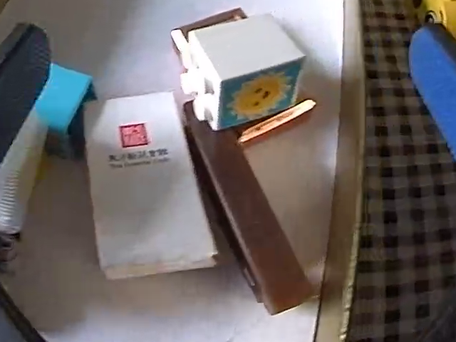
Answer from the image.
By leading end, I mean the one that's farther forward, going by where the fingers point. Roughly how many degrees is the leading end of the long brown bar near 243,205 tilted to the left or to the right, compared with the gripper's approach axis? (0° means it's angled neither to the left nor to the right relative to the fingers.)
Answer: 23 degrees left
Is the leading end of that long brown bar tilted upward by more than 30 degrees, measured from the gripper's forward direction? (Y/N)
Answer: N
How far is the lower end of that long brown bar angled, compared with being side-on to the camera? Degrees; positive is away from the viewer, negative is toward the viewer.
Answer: -16
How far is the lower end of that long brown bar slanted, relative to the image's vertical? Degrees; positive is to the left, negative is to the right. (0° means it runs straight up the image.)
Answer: -27
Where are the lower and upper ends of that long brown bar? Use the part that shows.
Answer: 298,305 and 193,100
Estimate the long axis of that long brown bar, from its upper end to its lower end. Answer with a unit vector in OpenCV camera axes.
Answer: (0.39, 0.86, -0.34)
